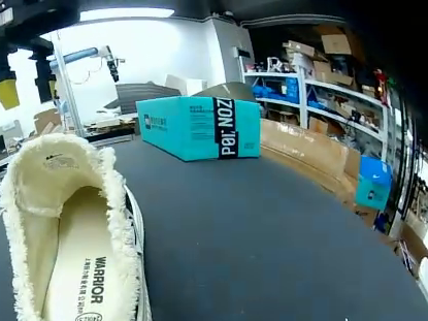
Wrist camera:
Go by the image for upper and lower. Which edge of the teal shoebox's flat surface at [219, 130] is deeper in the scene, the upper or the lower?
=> Lower.
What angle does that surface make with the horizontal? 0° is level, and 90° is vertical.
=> 88 degrees.
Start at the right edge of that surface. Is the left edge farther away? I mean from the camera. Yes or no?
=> No.
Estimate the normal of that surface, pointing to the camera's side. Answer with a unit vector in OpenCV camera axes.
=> [0.54, 0.27, -0.80]
